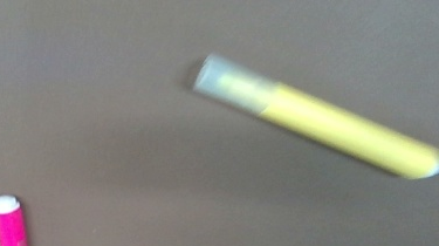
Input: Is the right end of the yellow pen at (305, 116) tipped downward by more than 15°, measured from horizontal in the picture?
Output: yes
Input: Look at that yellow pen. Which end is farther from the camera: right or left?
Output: the right end
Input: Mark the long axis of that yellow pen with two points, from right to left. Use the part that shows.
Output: (438, 173) and (189, 66)
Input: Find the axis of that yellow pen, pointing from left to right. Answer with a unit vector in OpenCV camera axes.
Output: [0.88, 0.40, 0.25]
